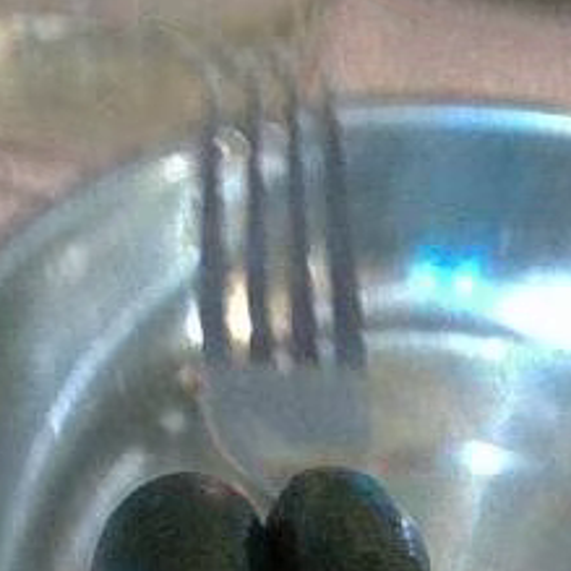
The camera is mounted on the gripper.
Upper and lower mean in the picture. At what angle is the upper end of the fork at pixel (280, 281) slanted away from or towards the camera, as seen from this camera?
away from the camera by 12 degrees
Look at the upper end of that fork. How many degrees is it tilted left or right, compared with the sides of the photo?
left by 3 degrees
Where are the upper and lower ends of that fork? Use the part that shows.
(270, 56) and (289, 490)
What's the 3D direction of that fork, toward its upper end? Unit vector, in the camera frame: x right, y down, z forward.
x=-0.05, y=-0.98, z=0.19
